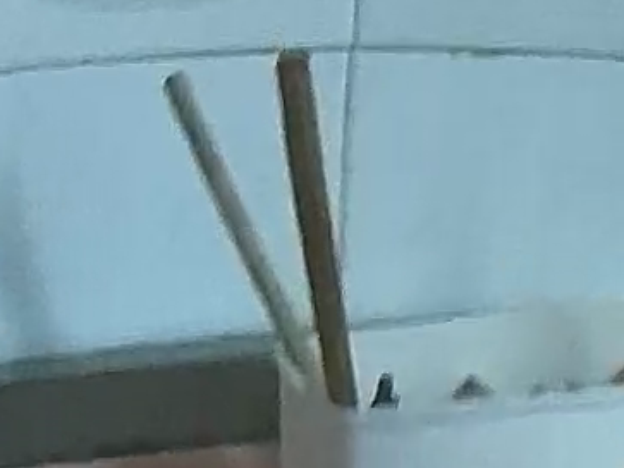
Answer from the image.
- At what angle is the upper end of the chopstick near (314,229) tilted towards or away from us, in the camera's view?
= 35 deg towards
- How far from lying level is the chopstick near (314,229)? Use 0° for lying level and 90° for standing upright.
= 68 deg
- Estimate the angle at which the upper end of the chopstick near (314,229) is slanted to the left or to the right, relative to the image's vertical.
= 8 deg left
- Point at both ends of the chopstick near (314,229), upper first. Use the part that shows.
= (291,48) and (345,409)
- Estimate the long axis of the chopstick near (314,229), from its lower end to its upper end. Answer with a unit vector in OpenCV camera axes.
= [-0.14, -0.82, -0.56]
